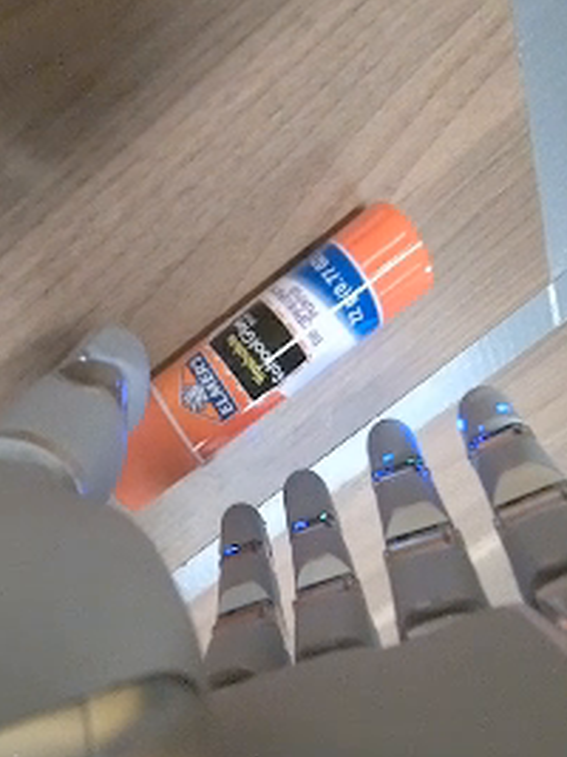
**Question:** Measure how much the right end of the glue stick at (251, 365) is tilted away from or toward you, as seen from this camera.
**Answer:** 5° away from me

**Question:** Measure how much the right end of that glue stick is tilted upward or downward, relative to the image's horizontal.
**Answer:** 40° upward

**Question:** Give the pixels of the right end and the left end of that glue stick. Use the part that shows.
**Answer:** (415, 229) and (108, 485)

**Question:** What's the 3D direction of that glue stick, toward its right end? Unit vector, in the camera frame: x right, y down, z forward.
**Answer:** x=0.79, y=-0.60, z=0.11

